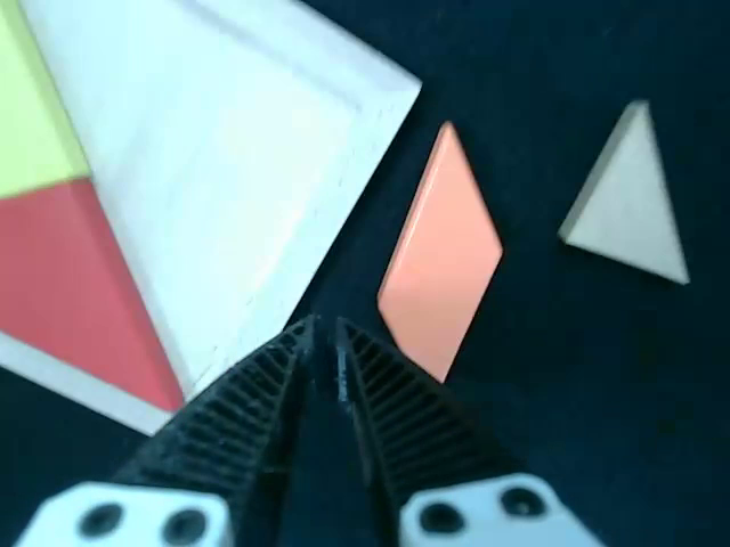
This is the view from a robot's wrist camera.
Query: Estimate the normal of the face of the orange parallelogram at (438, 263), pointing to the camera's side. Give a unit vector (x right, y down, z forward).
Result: x=0.03, y=0.35, z=-0.93
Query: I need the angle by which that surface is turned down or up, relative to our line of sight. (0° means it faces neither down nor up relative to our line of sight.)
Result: 20 degrees down
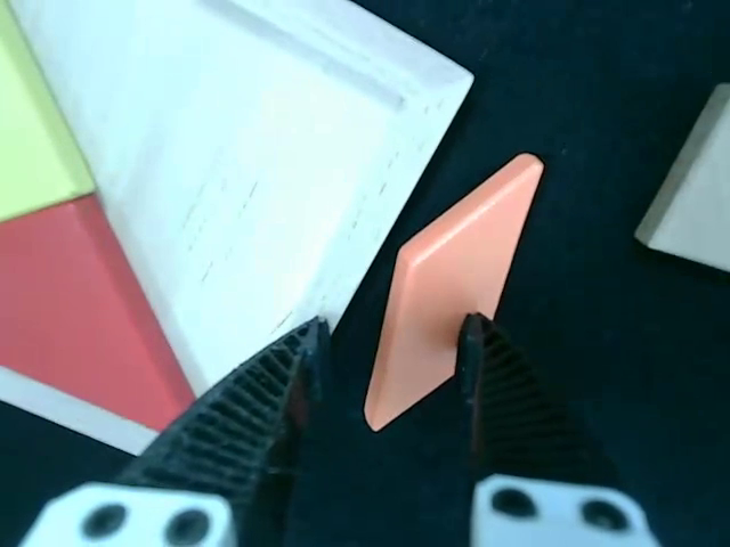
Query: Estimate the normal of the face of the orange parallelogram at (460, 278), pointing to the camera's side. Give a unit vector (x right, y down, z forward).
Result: x=0.25, y=0.46, z=-0.85
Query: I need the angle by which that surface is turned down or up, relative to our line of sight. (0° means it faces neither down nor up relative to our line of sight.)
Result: 31 degrees down
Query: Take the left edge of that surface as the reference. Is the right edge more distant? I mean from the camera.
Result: Yep
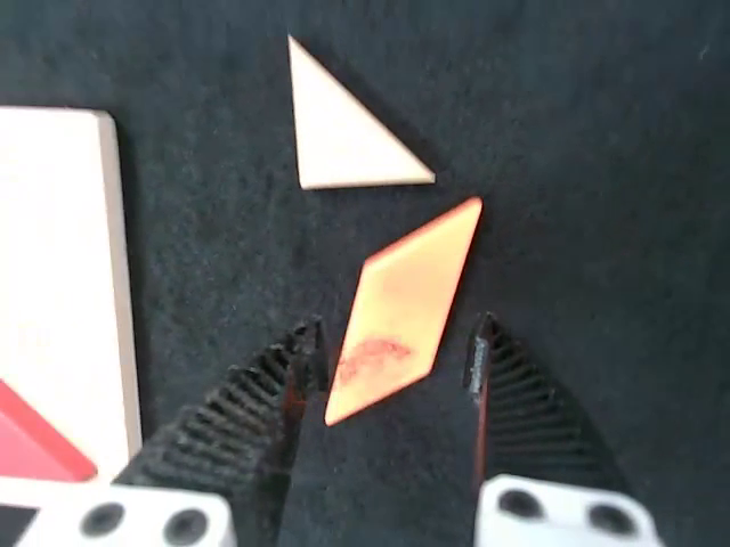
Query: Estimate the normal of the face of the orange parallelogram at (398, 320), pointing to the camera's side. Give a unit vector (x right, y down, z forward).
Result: x=-0.04, y=0.23, z=-0.97
